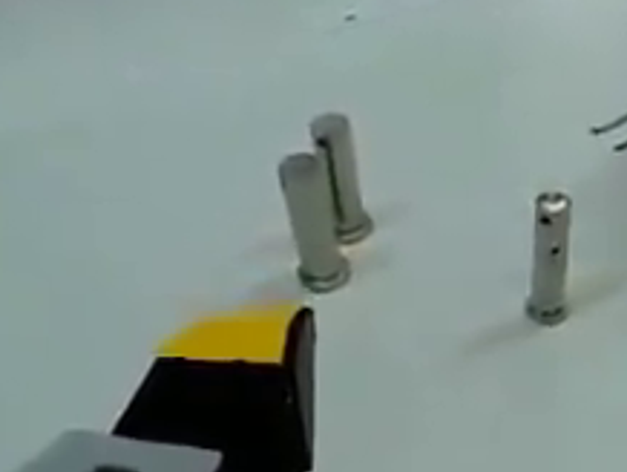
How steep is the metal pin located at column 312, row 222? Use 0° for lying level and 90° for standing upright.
88°
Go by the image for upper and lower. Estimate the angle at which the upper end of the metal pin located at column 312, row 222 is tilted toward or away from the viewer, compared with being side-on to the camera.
toward the viewer by 37°
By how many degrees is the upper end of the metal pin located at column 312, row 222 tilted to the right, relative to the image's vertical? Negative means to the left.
-12
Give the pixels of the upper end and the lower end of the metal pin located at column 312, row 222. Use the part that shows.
column 298, row 153 and column 328, row 290
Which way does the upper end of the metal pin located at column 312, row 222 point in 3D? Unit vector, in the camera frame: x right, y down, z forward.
x=-0.16, y=-0.77, z=-0.62
